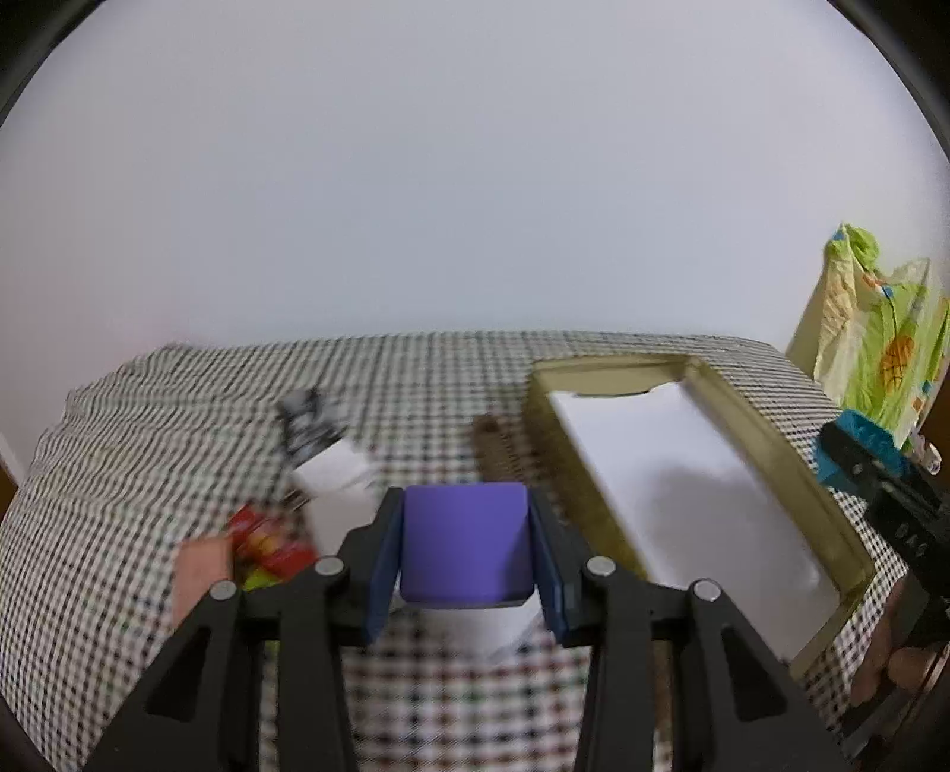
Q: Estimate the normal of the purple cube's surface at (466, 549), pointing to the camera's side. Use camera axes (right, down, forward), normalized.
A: [0.02, -0.58, -0.81]
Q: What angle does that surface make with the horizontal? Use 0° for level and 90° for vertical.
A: 20°
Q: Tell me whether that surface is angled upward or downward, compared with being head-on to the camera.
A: Up
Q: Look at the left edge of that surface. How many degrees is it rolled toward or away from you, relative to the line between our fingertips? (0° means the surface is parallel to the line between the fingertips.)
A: 1° away
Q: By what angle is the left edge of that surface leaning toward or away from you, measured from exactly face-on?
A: 0°
